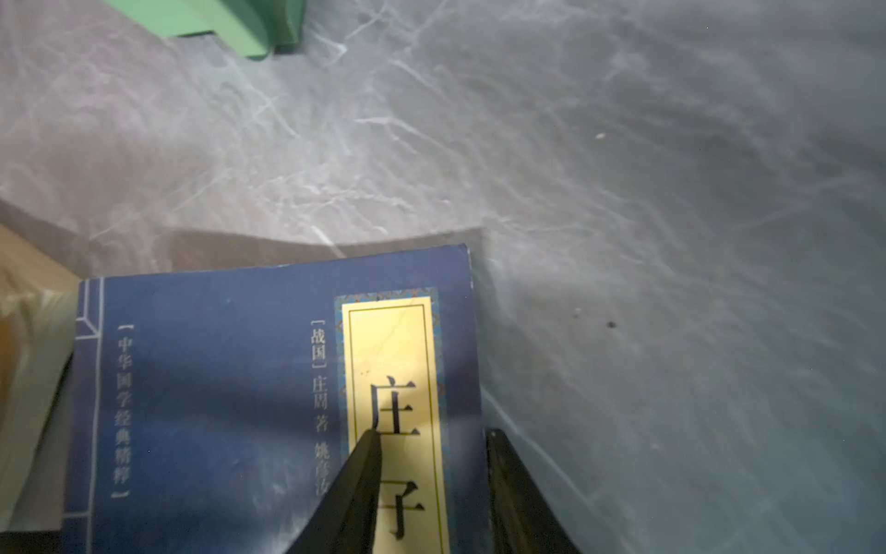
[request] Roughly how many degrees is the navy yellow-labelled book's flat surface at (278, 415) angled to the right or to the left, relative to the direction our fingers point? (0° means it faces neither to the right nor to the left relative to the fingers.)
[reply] Left by 9 degrees.
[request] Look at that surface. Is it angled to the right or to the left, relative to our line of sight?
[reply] Left.
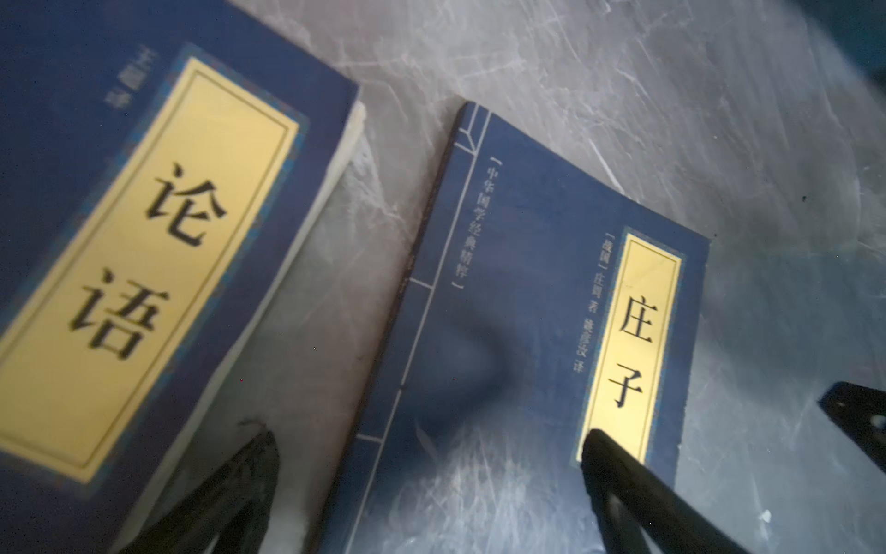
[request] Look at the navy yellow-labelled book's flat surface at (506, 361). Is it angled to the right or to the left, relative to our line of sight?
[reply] Right.
